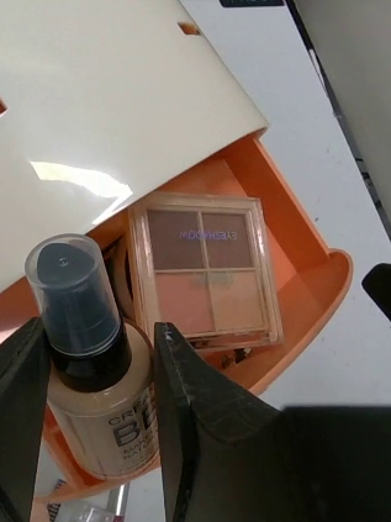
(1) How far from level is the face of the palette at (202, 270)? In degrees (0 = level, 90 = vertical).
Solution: 2°
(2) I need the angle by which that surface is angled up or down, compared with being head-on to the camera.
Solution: up by 15°
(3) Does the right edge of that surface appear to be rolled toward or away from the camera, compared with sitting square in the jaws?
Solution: away
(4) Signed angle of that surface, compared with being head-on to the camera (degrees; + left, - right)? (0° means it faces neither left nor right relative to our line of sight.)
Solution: -33
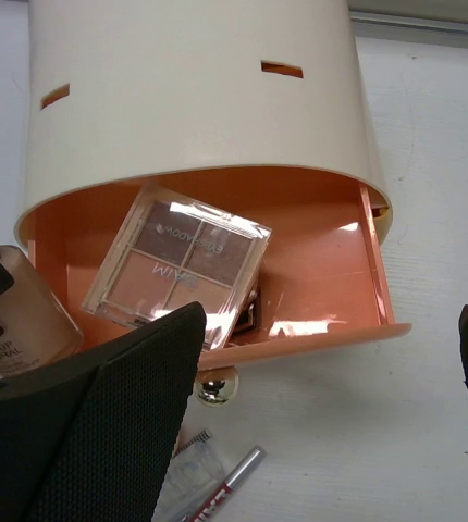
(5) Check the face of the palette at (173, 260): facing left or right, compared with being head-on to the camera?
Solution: left
